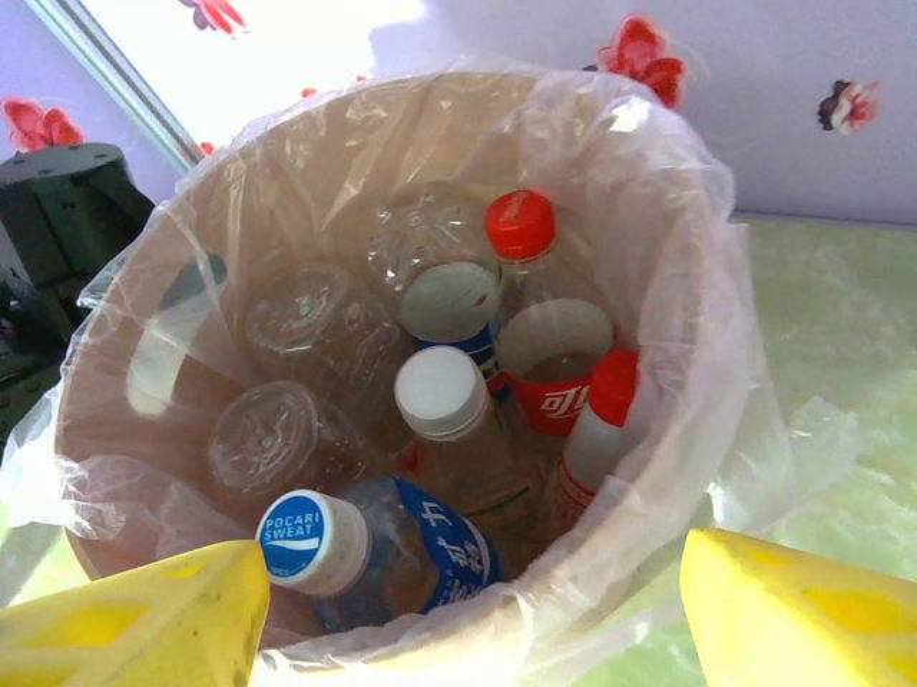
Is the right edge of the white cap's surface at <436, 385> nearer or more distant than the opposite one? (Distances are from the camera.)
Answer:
nearer
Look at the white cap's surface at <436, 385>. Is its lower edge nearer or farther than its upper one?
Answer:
nearer
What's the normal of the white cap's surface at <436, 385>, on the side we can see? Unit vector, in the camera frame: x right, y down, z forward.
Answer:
x=-0.21, y=-0.53, z=-0.82
